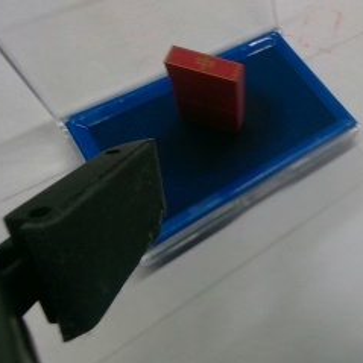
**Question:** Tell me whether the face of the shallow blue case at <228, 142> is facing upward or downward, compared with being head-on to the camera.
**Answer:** Upward

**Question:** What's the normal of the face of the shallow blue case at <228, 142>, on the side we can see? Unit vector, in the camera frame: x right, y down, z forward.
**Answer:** (-0.19, -0.41, -0.89)

